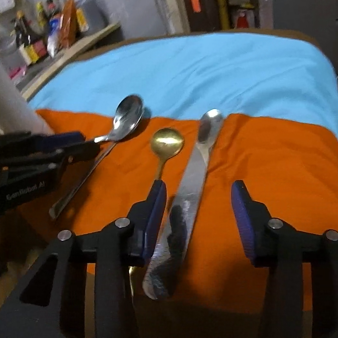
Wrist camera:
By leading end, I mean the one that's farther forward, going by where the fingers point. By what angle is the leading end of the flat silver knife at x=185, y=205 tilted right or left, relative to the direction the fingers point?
18 degrees right
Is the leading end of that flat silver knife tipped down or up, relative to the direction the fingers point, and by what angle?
35 degrees up
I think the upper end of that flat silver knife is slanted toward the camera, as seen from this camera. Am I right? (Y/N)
N
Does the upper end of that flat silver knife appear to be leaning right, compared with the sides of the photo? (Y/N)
Y
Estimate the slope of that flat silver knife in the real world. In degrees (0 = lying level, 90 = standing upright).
0 degrees
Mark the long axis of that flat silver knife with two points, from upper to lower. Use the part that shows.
x=215, y=109 and x=153, y=299
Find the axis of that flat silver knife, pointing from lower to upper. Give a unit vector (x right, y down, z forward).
x=0.34, y=-0.83, z=0.44
